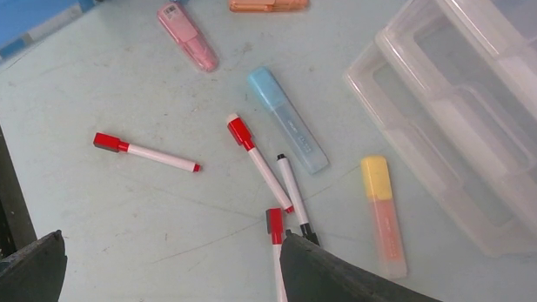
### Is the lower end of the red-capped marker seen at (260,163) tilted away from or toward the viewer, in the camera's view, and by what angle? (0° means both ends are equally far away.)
2 deg toward the viewer

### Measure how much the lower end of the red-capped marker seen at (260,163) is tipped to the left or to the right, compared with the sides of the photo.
32 deg to the right

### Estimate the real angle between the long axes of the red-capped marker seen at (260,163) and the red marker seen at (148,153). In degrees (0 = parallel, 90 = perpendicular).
43 deg

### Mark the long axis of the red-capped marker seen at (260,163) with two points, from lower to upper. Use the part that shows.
(291,212) and (230,115)

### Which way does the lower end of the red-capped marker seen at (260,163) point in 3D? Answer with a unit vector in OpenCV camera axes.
x=0.53, y=0.84, z=-0.06

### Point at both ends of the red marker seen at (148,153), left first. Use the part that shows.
(94,138) and (200,169)

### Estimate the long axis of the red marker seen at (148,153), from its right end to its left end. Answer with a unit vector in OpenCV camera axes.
x=-0.93, y=-0.29, z=-0.21

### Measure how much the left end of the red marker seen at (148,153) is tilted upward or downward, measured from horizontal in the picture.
16 deg upward

